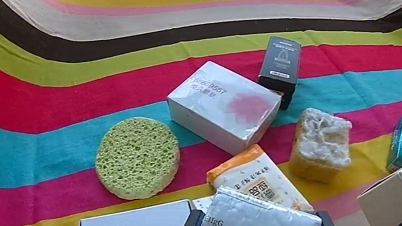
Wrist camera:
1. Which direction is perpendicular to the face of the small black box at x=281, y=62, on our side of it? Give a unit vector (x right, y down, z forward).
x=-0.01, y=-0.66, z=-0.75
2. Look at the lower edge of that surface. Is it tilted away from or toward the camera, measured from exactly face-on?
toward the camera
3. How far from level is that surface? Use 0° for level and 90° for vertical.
1 degree
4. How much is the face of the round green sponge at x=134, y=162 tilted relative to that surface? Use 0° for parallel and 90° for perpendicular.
0 degrees
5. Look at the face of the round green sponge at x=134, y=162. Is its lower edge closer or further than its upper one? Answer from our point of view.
closer
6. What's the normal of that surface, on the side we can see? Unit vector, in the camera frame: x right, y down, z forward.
x=-0.02, y=-0.66, z=-0.75
